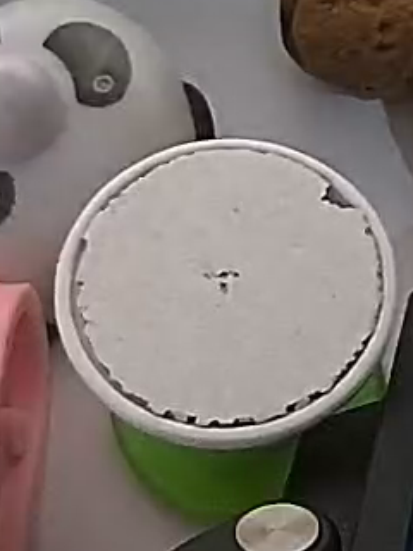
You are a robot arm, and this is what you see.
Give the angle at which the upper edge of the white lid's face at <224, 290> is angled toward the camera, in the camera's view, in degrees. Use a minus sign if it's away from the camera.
-26
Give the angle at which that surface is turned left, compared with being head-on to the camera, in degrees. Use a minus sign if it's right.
5
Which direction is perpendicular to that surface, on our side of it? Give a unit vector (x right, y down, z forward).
[-0.10, -0.46, -0.89]
